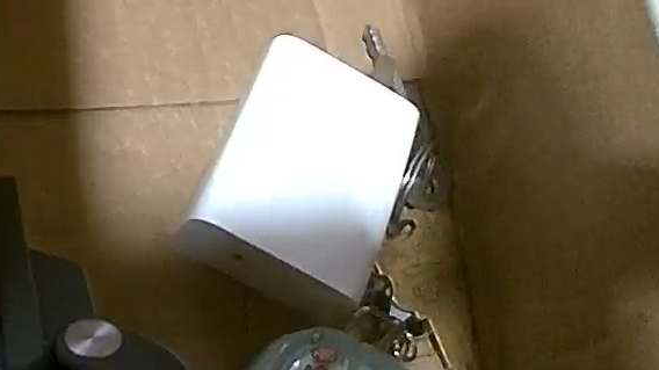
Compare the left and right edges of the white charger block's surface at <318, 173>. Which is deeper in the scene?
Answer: the right edge
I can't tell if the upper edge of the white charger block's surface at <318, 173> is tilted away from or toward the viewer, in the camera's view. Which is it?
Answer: away from the viewer
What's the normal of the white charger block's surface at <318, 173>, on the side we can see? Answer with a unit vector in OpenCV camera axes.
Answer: (0.38, -0.30, -0.87)
